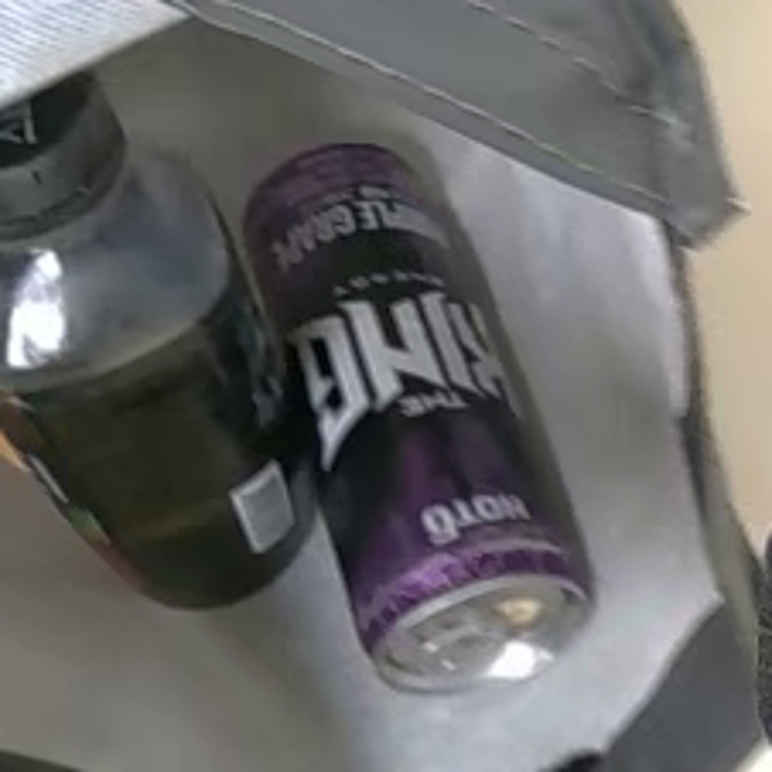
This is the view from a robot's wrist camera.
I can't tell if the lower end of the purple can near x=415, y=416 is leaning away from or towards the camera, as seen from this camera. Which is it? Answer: towards
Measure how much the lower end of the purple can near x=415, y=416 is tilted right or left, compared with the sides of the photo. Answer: right by 16°
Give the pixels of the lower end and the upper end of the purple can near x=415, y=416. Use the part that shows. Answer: x=493, y=686 and x=335, y=143
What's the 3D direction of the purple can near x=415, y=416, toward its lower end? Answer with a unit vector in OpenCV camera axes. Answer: (0.23, 0.81, -0.54)
